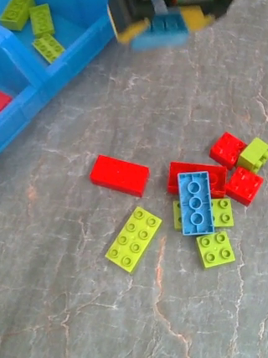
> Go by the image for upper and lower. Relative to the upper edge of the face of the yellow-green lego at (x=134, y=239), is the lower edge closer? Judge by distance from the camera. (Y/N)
Y
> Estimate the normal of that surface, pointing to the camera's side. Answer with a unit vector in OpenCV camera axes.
[-0.08, -0.38, -0.92]
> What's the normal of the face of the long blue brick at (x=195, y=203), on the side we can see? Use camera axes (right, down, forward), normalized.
[-0.12, -0.21, -0.97]
